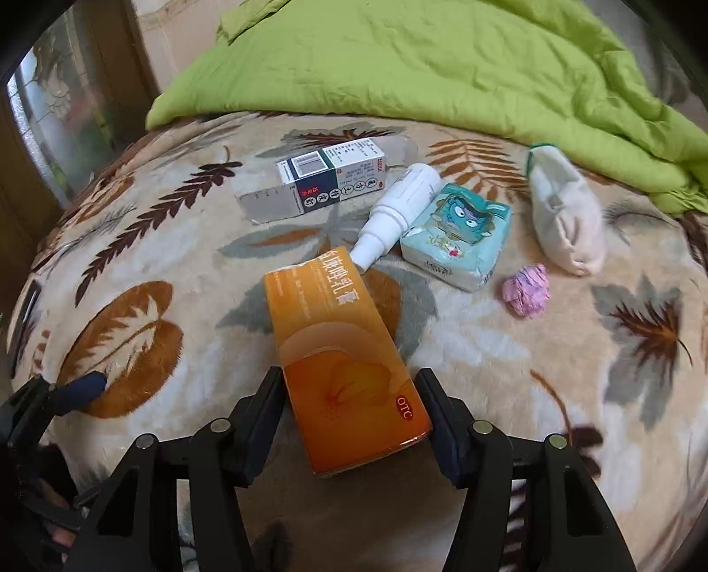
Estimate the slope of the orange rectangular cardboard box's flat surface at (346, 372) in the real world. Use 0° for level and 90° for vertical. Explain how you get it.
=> Normal (right, down, forward): (-0.13, -0.62, -0.77)
Up: (-0.07, -0.62, -0.78)
Result: 3°
